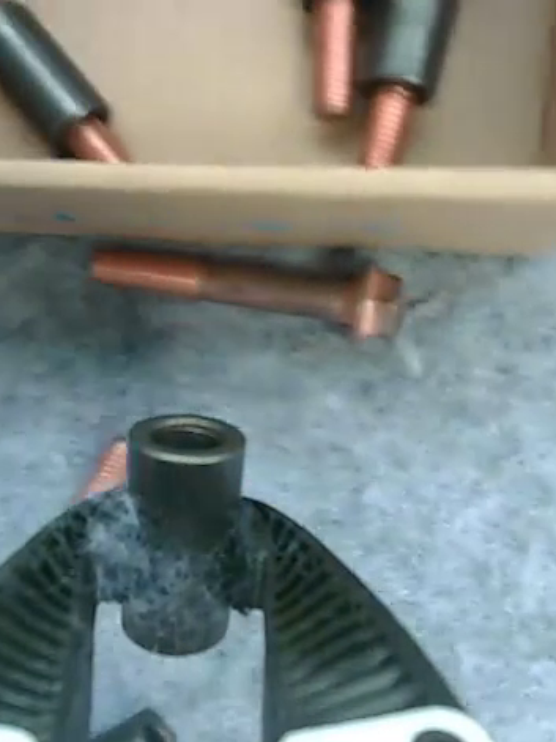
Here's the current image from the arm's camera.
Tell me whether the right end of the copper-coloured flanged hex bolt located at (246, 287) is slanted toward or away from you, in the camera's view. toward
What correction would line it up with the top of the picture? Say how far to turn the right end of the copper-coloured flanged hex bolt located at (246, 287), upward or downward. turn it up by 9 deg
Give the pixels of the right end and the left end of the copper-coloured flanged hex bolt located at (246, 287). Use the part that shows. (402, 310) and (92, 263)
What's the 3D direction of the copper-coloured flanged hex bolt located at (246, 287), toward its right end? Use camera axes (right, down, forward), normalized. (0.97, 0.18, -0.14)
